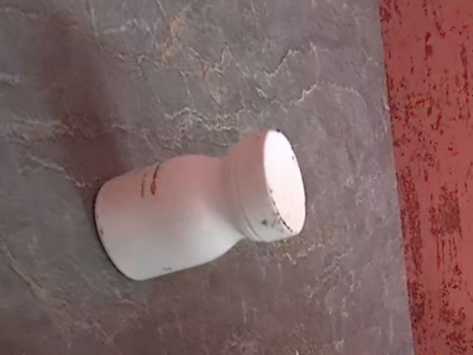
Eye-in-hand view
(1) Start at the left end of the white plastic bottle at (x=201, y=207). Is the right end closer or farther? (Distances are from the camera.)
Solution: closer
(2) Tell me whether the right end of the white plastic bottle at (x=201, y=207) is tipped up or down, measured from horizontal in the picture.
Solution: up
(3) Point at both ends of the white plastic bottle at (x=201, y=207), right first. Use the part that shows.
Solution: (x=301, y=176) and (x=101, y=239)
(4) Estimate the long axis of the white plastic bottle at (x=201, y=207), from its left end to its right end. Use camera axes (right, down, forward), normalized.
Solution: (0.87, -0.26, -0.42)
